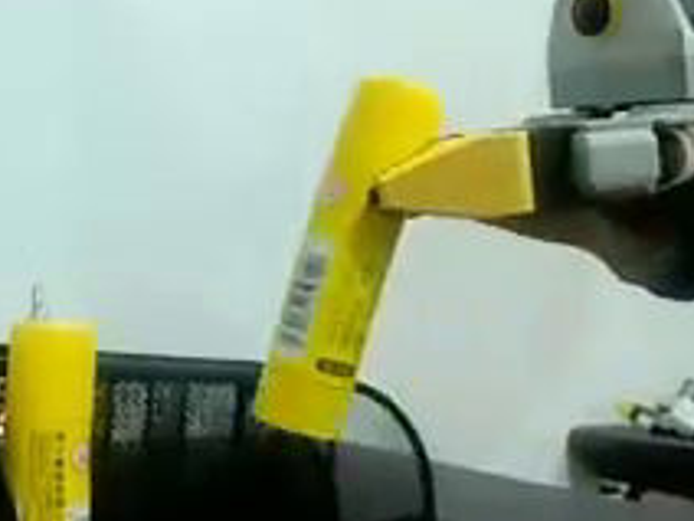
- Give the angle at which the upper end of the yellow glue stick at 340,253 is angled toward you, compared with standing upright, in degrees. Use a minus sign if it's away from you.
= 5
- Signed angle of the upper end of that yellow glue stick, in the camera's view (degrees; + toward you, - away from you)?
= -2
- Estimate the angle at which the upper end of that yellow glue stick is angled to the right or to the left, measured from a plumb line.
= to the right by 6°
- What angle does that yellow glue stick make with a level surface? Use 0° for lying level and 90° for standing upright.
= 82°
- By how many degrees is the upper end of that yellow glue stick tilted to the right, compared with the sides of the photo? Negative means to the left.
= 14
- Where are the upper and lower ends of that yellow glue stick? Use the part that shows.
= 390,76 and 300,434
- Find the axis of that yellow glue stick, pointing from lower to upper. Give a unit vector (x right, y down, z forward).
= x=0.24, y=-0.97, z=0.02
